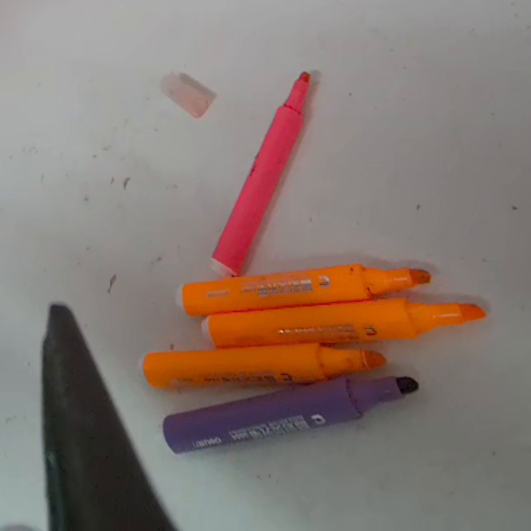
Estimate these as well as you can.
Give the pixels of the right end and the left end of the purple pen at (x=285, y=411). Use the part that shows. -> (x=417, y=383) and (x=164, y=438)
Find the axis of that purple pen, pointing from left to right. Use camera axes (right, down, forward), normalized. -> (0.89, -0.35, -0.27)
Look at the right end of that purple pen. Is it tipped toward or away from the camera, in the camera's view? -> Toward
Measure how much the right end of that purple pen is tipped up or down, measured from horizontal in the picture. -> 12 deg up
